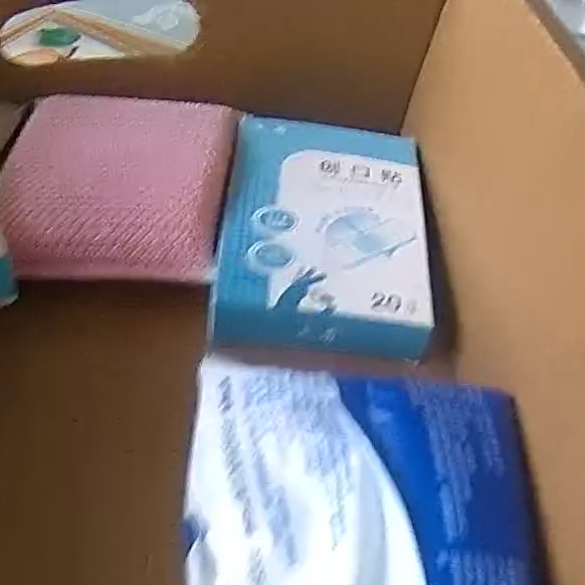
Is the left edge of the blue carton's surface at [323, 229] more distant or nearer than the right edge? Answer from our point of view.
Nearer.
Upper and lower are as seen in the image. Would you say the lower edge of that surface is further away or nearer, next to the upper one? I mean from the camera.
Nearer.
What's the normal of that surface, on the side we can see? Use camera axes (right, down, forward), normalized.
(0.11, -0.68, -0.72)
